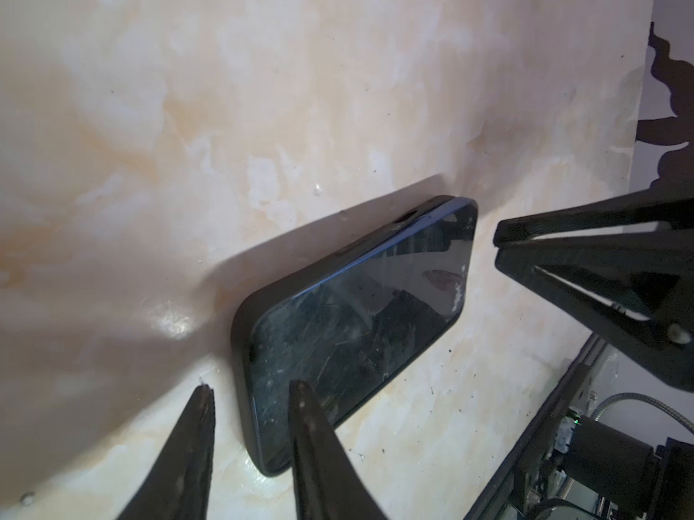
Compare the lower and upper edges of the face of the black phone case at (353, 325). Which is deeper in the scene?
Lower
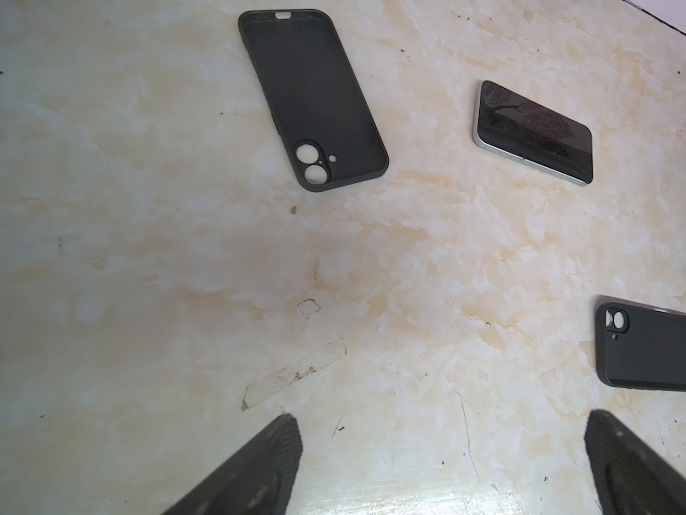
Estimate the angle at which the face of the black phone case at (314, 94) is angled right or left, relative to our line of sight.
Right by 1°
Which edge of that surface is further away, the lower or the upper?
Upper
